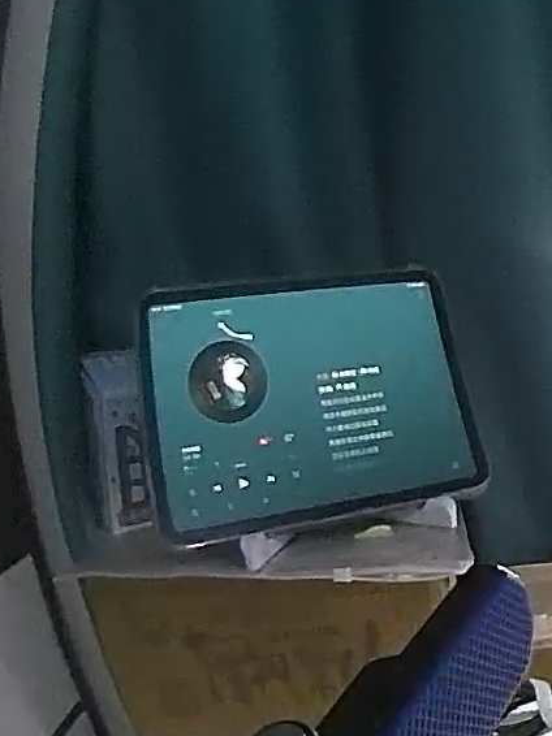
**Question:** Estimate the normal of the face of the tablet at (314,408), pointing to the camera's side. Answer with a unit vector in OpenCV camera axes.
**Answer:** [0.02, -0.42, -0.91]

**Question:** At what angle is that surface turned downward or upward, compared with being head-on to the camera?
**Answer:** 22° up.

